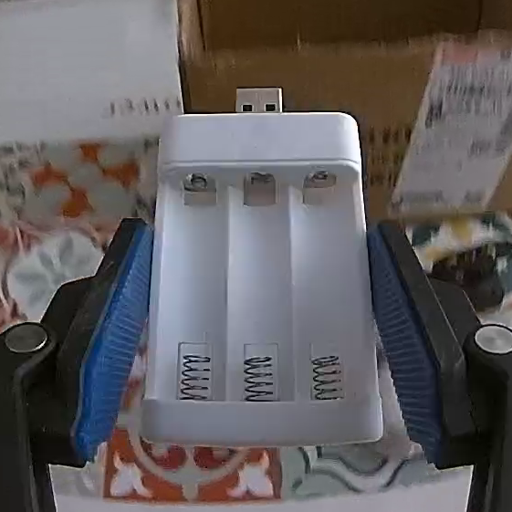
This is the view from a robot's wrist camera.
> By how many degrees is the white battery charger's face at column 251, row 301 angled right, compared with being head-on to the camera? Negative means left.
-1
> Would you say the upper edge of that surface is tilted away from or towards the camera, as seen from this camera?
away
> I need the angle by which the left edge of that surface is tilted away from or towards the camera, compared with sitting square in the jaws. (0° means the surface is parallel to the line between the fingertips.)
2 deg away
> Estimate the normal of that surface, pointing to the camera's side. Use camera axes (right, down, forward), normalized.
(-0.02, -0.36, -0.93)
